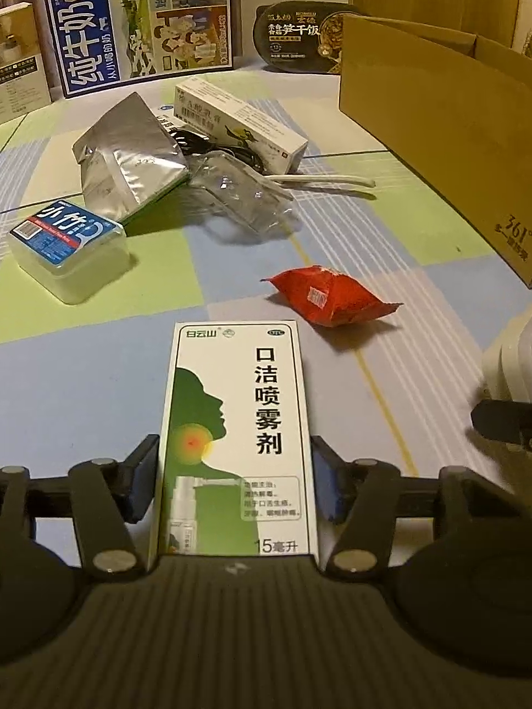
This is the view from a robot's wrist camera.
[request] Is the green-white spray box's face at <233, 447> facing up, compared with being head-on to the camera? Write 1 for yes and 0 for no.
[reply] 1
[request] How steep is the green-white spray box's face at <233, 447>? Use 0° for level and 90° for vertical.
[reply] 2 degrees
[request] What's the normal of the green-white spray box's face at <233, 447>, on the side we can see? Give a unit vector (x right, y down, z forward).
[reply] (0.02, -0.62, -0.78)
